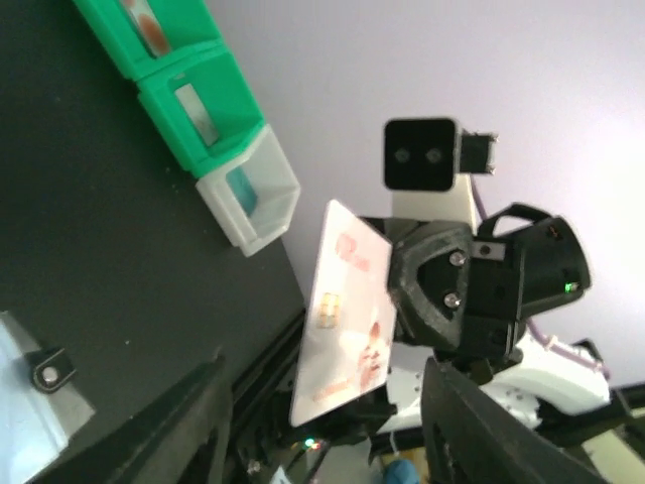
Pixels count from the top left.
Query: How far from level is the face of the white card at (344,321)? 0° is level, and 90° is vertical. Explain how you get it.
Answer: Normal (right, down, forward): [0.88, 0.06, -0.46]
Up: [0.90, -0.31, -0.30]
Result: 24°
